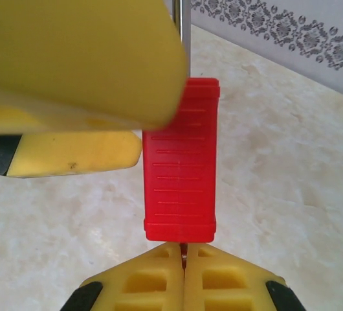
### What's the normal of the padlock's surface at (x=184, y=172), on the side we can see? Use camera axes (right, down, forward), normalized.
x=-0.07, y=0.16, z=-0.99

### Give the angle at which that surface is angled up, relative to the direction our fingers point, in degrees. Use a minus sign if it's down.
16

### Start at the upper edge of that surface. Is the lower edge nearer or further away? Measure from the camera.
further away

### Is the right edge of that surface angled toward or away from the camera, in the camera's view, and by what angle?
toward by 1 degree

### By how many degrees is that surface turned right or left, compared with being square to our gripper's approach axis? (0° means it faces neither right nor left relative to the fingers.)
left by 2 degrees

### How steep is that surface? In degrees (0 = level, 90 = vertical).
44 degrees

